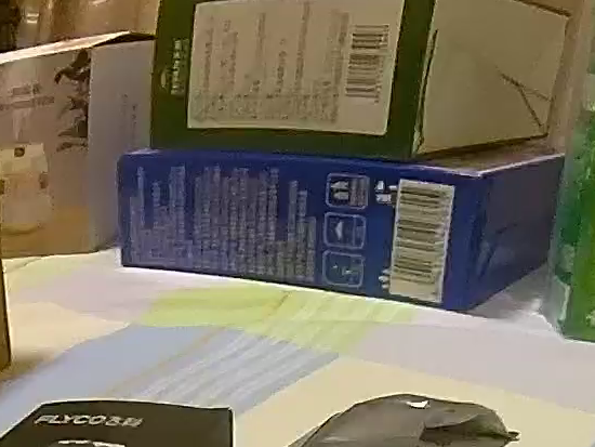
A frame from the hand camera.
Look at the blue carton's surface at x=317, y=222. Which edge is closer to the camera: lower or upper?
upper
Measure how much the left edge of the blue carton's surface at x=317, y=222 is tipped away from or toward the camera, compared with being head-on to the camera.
away by 31°
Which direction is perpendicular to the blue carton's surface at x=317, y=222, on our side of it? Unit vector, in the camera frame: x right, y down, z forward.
[-0.53, 0.18, -0.83]
